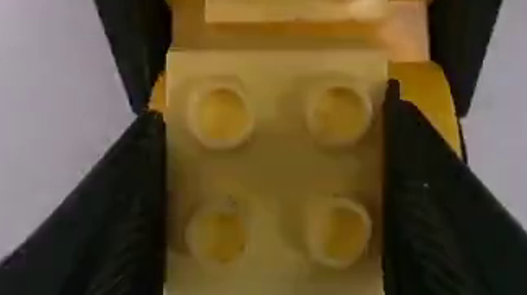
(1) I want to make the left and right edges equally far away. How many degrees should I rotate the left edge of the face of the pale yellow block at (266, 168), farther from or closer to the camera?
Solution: turn it 2° farther from the camera
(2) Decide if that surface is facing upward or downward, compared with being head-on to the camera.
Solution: down
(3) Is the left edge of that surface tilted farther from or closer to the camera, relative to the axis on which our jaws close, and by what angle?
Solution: 3° closer
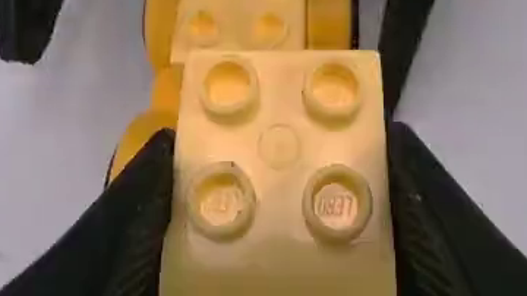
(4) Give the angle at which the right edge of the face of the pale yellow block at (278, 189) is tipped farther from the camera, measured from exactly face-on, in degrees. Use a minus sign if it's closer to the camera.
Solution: -2
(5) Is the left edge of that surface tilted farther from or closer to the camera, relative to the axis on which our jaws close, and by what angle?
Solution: 2° farther
